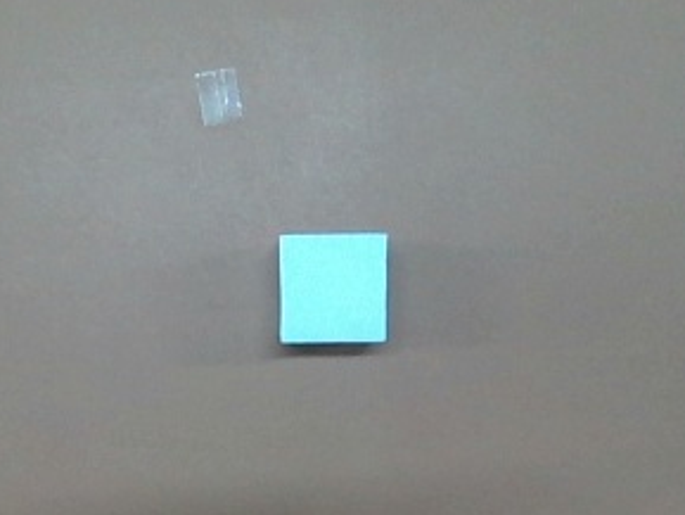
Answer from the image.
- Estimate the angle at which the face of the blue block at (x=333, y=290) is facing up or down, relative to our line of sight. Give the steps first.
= Normal (right, down, forward): x=0.09, y=0.01, z=-1.00
Result: Down by 2°
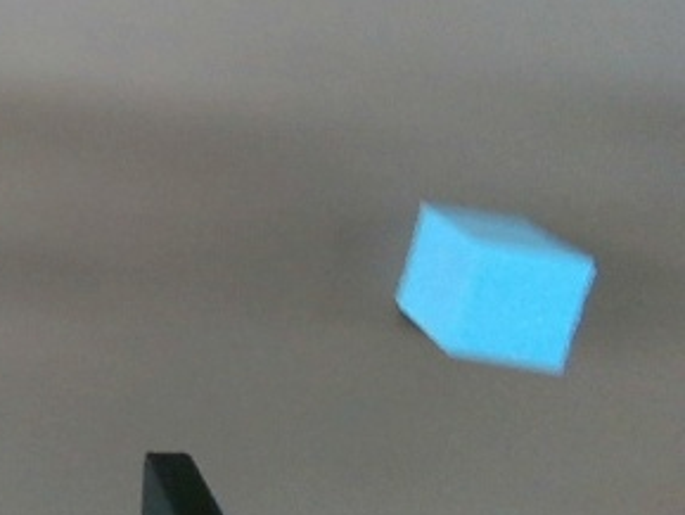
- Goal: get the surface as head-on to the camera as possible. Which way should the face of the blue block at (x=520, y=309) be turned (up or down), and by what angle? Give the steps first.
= Normal (right, down, forward): x=0.24, y=0.32, z=-0.92
Result: Turn it up by 23°
